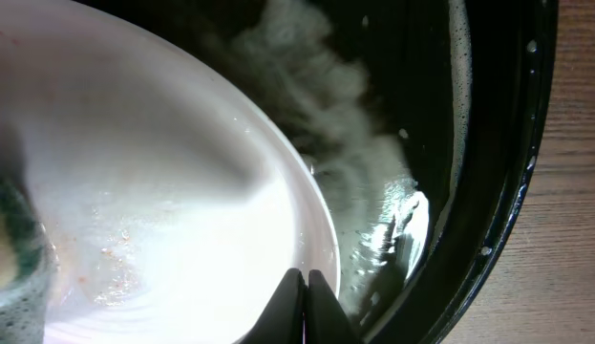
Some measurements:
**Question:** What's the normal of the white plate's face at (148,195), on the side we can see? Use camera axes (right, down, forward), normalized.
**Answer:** x=0.06, y=0.39, z=-0.92

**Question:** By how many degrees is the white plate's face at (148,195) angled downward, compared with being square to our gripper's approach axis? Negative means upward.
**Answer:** -2

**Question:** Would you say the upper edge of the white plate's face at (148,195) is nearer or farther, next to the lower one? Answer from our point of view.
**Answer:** nearer

